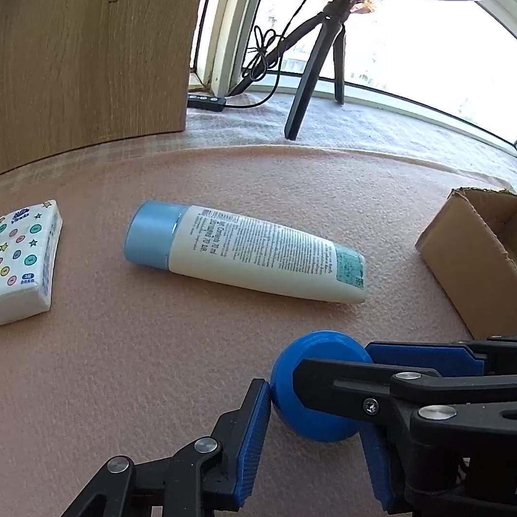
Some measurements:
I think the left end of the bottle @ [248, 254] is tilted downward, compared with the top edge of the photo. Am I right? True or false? false
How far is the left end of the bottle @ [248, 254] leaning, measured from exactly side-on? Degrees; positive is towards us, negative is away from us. 1
